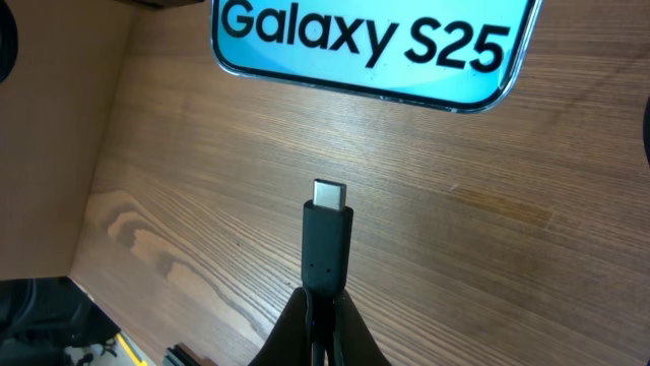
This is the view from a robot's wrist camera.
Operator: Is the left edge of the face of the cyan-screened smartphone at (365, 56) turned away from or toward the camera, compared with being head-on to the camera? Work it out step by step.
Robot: Normal (right, down, forward): (-0.29, 0.24, -0.93)
Result: away
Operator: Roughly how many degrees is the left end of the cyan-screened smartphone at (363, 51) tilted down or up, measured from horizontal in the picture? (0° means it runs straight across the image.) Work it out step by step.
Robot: Ends: left (212, 38); right (523, 68)
Result: up by 6 degrees
